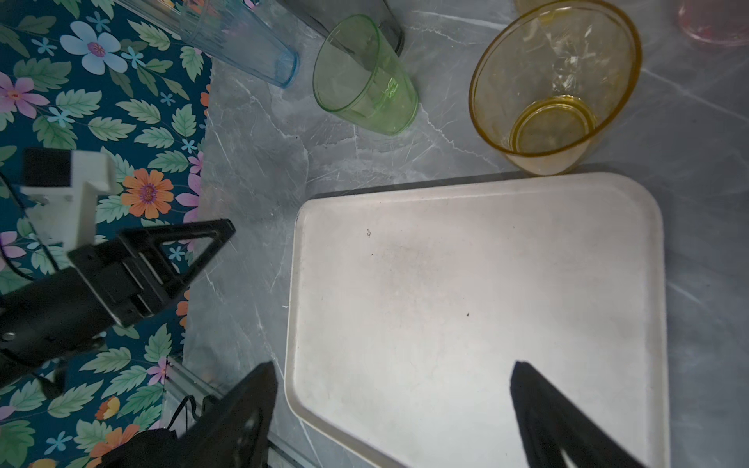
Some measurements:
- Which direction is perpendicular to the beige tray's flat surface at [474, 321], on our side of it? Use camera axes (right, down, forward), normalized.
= (-0.60, -0.06, -0.79)
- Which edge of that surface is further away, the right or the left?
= the left edge
